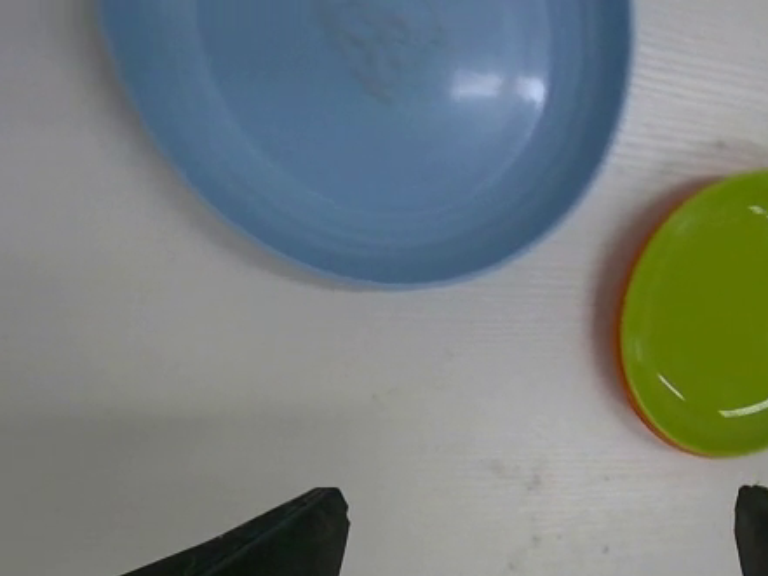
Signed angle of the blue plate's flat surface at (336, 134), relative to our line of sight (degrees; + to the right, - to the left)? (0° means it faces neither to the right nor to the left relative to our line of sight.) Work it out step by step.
Normal (right, down, forward): [0.20, 0.00, -0.98]
Result: 8
